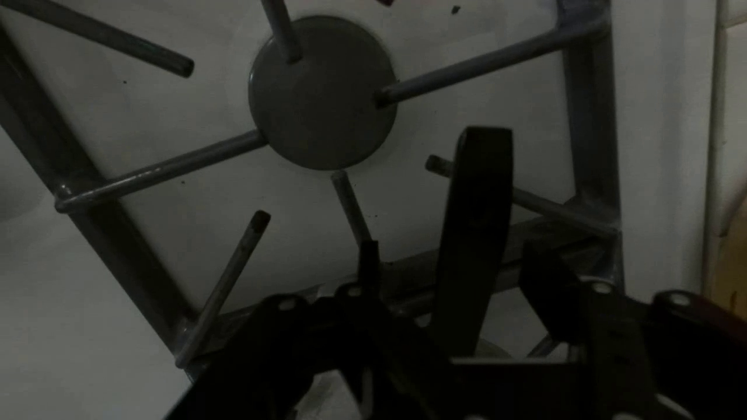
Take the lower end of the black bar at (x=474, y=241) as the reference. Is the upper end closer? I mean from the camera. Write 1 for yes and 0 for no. 1
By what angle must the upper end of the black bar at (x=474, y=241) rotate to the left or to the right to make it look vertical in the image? turn it 11 deg to the left
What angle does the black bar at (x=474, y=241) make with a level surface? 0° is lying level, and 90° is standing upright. 3 deg
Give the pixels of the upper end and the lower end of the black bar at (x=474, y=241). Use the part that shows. (x=495, y=127) and (x=452, y=356)
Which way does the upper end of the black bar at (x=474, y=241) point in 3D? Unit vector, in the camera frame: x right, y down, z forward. [0.05, -0.88, -0.46]
